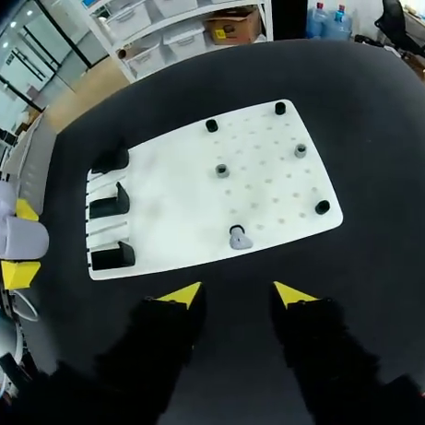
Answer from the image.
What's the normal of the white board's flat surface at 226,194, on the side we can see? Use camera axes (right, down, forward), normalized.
x=-0.26, y=-0.23, z=-0.94
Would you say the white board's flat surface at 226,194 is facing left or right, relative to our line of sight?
Left
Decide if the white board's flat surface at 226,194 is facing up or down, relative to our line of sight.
Up
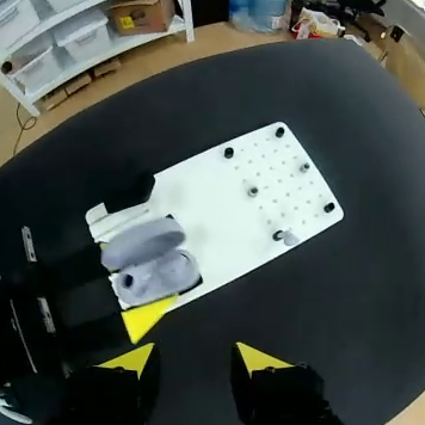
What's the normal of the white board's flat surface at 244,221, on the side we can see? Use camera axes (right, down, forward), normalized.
x=0.00, y=-0.30, z=-0.95
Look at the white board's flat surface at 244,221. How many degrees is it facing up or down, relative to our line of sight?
15° up
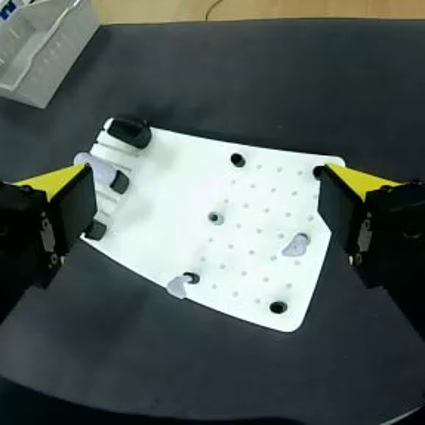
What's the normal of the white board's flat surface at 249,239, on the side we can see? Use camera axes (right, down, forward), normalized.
x=-0.38, y=-0.26, z=-0.89
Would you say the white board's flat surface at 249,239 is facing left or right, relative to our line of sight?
Left
